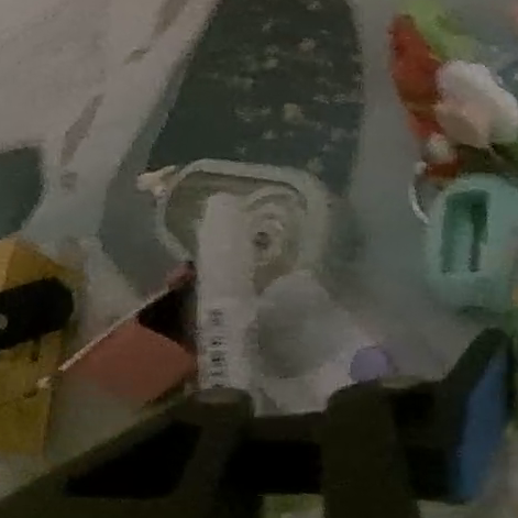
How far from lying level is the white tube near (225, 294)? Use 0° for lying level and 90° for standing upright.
3°
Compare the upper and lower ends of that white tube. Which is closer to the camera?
the lower end
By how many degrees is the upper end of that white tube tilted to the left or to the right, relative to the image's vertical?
1° to the left
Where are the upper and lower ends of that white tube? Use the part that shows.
(226, 193) and (229, 395)
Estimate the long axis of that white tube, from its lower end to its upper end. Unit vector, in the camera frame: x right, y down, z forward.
x=-0.01, y=-0.91, z=0.41
